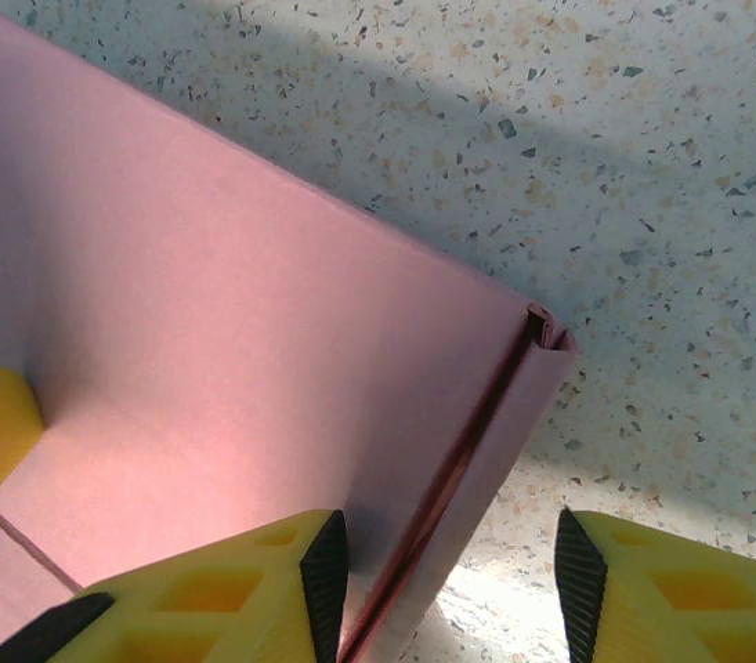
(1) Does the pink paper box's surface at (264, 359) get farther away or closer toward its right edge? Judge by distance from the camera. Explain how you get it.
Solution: Normal (right, down, forward): x=-0.41, y=0.03, z=-0.91
Result: Closer
